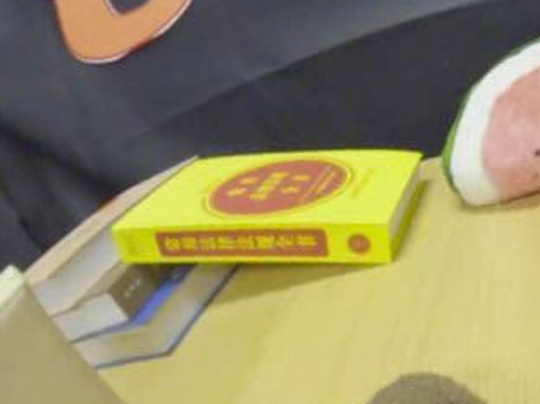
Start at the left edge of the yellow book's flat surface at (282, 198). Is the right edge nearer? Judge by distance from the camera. yes
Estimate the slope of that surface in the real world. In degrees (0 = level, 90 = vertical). 22°
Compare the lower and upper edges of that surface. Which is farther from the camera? upper
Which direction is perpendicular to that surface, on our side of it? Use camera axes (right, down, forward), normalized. [-0.14, -0.88, -0.45]
